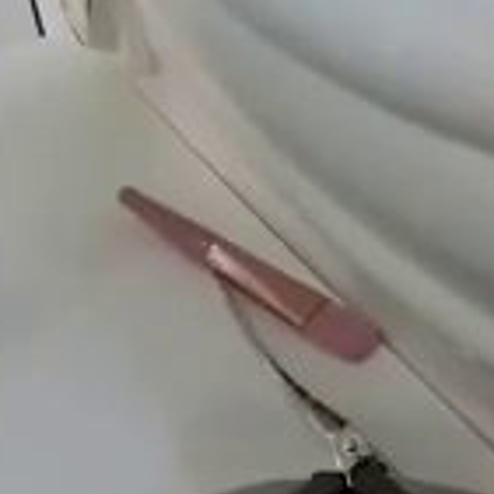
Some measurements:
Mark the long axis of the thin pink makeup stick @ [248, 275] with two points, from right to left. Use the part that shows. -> [377, 353] and [119, 193]
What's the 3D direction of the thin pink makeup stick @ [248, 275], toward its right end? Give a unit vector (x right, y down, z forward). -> x=0.72, y=0.42, z=-0.55
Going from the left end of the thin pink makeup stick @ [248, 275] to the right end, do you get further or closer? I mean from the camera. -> closer
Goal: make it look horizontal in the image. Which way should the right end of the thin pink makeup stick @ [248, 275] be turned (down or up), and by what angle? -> turn it up by 32°
